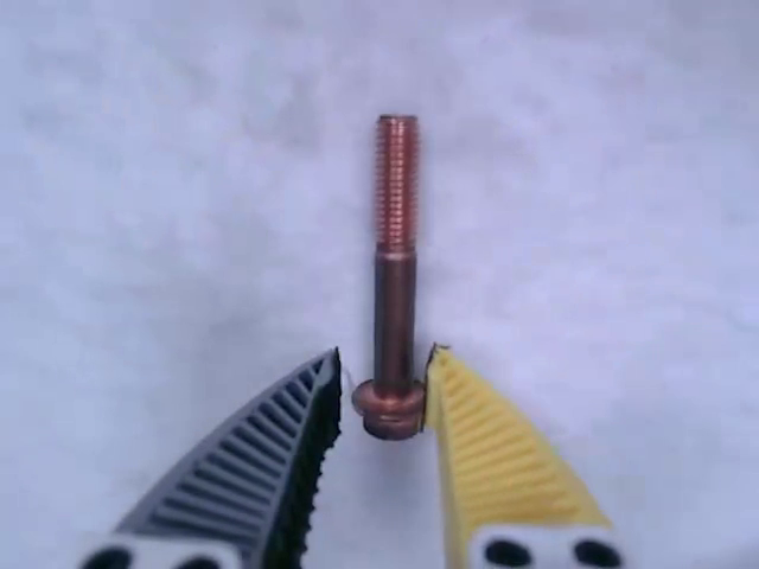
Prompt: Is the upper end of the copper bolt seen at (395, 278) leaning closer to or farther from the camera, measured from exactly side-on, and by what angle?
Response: closer to the camera by 10 degrees

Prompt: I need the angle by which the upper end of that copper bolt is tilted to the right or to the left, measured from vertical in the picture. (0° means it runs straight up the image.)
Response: to the right by 1 degree

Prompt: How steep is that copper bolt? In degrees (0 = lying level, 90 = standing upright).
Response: 11 degrees

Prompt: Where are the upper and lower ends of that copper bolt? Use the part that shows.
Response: (398, 115) and (392, 438)

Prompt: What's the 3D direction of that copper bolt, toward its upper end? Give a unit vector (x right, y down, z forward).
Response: [0.01, -0.99, -0.17]

